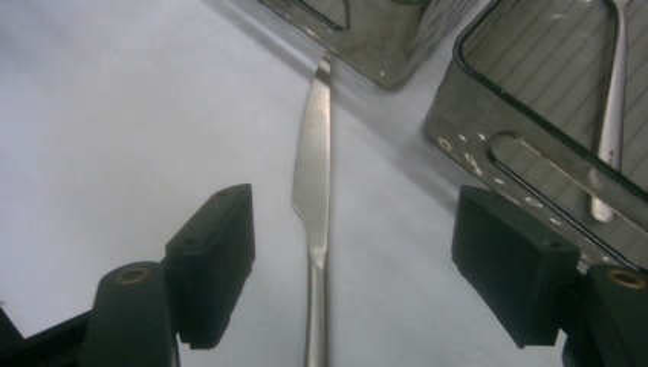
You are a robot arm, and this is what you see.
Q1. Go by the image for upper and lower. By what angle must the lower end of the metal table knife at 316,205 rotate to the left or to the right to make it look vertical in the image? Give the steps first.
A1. Ends: lower 315,366; upper 316,54
Result: 0 deg

